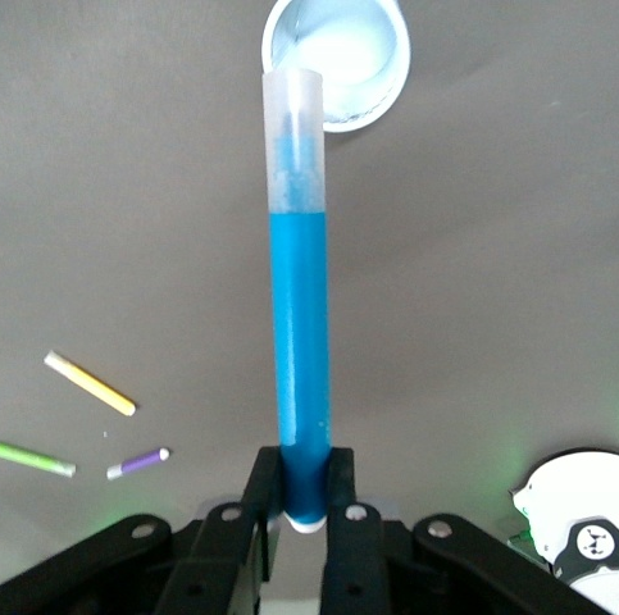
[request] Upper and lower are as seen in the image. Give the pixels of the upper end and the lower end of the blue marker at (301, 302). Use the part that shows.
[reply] (293, 69) and (310, 532)
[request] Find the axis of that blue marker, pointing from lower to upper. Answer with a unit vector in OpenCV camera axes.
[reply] (-0.03, -0.98, -0.18)
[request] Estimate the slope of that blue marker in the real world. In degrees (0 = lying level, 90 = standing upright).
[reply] 26°
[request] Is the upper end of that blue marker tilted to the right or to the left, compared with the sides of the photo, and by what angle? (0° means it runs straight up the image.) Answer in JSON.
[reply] {"direction": "left", "degrees": 2}
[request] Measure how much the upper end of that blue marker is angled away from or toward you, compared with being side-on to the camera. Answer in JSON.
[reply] {"direction": "toward", "degrees": 12}
